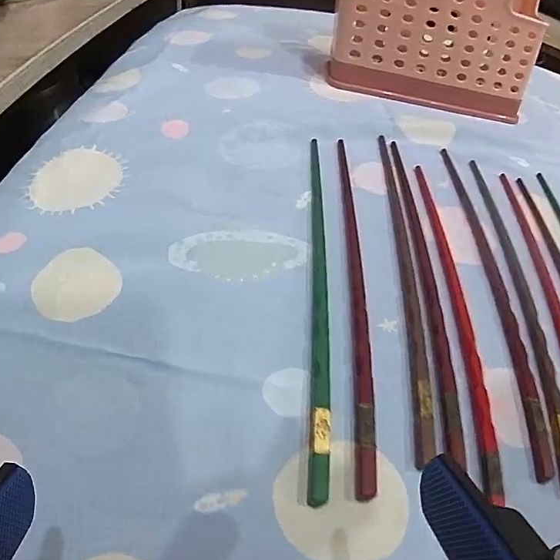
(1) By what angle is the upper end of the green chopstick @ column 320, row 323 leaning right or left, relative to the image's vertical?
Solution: left by 1°
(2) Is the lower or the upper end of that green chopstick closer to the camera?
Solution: lower
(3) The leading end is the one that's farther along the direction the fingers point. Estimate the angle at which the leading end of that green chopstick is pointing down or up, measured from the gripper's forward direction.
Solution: up by 38°
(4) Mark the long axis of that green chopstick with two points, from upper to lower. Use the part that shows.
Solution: column 313, row 139 and column 317, row 507
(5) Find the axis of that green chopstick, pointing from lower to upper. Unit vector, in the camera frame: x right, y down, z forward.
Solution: x=0.04, y=-0.74, z=0.67
